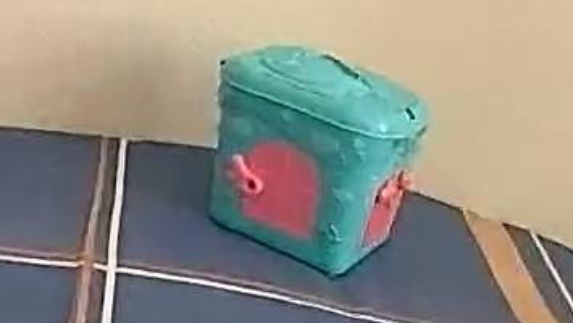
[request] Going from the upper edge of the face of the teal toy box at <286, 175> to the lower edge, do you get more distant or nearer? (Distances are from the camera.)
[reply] more distant
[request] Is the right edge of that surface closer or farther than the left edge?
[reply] closer
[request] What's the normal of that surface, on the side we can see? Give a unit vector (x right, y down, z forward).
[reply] x=-0.40, y=0.29, z=-0.87
